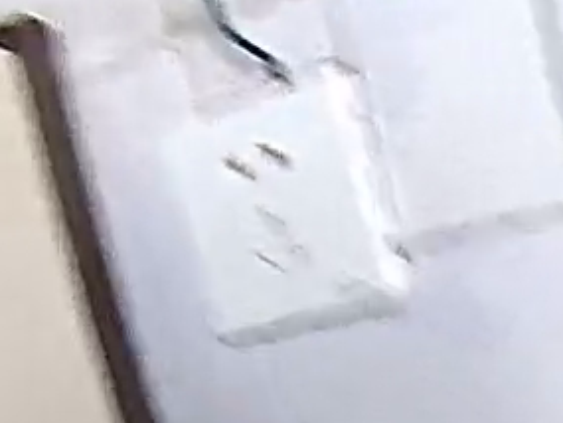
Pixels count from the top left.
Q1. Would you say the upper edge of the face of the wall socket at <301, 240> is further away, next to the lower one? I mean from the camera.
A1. No.

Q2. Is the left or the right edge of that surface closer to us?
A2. Right.

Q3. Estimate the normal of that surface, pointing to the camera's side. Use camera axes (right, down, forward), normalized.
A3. x=-0.62, y=0.29, z=-0.73

